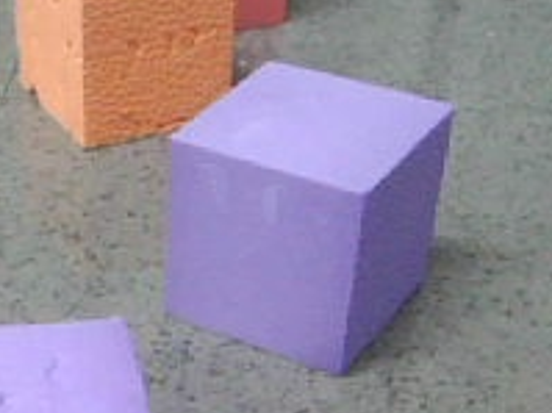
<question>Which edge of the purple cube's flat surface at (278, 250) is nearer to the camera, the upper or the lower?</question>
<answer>The upper edge.</answer>
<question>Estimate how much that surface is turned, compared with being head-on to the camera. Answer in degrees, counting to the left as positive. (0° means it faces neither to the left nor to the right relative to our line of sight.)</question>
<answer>32</answer>
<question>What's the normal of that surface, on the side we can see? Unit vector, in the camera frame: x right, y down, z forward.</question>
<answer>x=-0.47, y=0.43, z=-0.77</answer>
